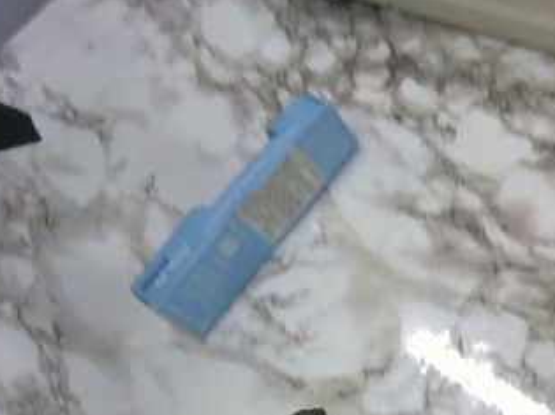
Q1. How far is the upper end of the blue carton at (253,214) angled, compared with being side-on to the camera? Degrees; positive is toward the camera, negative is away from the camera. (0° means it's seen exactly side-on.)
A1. -4

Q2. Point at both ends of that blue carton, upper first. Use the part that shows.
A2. (339,116) and (164,317)

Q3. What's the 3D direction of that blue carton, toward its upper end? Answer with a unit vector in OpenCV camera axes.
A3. [0.64, -0.76, 0.10]

